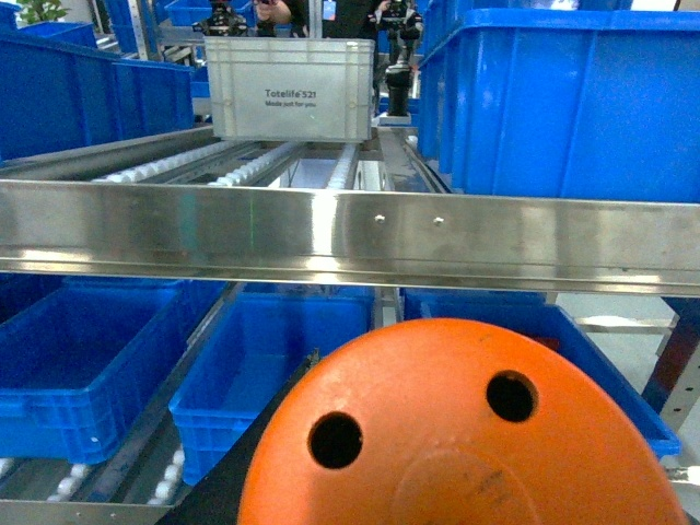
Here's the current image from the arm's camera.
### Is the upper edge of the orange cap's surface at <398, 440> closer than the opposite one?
No

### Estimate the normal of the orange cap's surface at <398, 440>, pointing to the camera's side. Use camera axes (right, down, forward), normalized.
(-0.13, -0.58, -0.80)

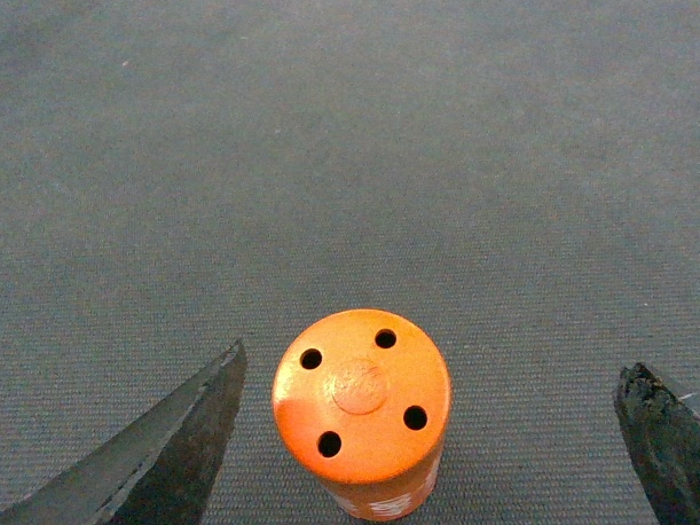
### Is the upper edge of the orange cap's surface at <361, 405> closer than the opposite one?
No

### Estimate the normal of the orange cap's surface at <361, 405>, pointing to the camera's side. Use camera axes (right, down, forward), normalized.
(-0.07, -0.62, -0.78)

